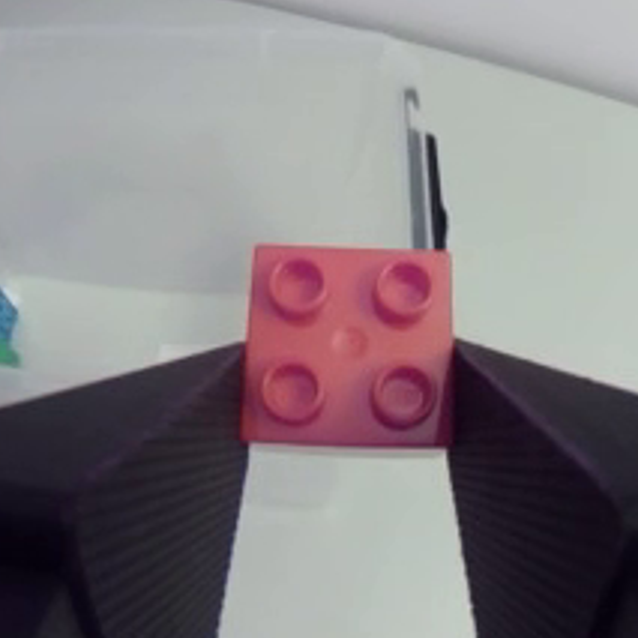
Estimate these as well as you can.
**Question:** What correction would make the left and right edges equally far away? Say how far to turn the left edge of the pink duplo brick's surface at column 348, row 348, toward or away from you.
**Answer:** 0°

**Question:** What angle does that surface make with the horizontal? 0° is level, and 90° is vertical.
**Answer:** 23°

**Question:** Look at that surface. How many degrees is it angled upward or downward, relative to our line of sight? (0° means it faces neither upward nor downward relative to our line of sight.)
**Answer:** 6° up

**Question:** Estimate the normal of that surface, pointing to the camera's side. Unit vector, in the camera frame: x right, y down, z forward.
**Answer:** x=-0.04, y=-0.15, z=-0.99

